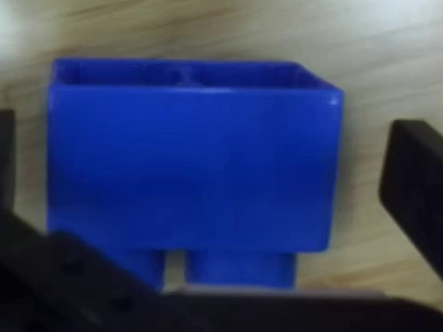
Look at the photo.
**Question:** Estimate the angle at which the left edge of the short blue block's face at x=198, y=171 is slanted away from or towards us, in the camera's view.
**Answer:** 7 deg towards.

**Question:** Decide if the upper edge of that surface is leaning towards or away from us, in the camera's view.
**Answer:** Towards.

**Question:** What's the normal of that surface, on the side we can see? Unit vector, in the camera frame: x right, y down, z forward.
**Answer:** [0.14, 0.36, -0.92]

